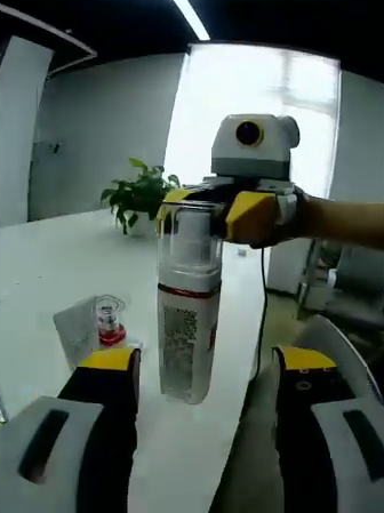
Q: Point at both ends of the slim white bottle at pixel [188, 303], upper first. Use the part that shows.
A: [190, 201] and [189, 403]
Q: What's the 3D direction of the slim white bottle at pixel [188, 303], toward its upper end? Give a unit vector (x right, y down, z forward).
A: [0.02, -0.97, -0.25]
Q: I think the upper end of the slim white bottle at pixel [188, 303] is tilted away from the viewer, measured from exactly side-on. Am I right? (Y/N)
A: N
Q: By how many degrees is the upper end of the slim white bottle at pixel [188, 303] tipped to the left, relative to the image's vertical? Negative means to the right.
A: 0
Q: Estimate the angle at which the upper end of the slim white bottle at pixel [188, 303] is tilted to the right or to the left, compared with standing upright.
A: To the left by 7°.
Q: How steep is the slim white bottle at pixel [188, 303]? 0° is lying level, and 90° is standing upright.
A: 81°.
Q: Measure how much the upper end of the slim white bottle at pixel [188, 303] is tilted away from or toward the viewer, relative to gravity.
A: Away from the viewer by 4°.
